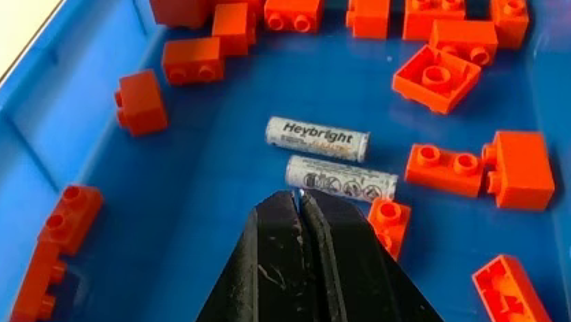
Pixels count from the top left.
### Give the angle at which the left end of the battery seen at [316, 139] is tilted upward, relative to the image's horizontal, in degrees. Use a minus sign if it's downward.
11

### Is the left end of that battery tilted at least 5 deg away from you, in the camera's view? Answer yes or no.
Yes.

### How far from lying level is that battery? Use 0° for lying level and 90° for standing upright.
0 deg.

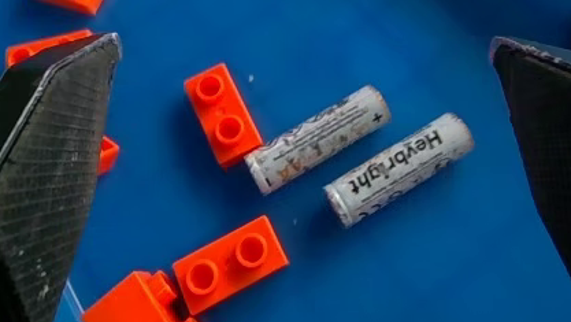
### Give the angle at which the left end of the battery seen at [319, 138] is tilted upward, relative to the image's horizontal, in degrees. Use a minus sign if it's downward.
-31

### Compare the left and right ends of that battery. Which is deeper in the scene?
Right.

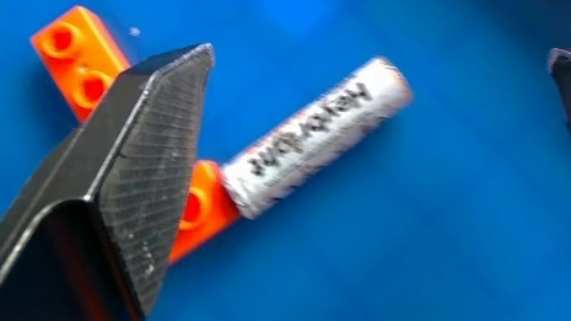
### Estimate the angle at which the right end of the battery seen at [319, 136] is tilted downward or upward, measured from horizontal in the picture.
Up by 37 deg.

